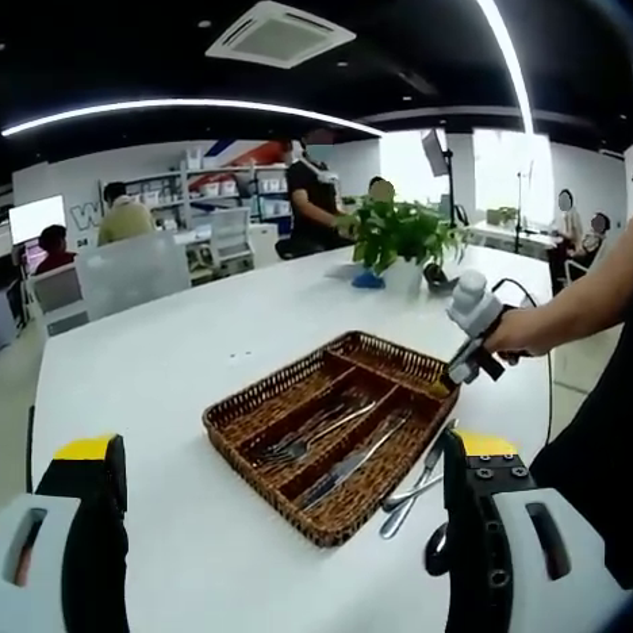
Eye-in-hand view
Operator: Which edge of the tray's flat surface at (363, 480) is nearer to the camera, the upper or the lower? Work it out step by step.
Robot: Normal (right, down, forward): x=-0.02, y=-0.91, z=-0.42
Result: The lower edge.
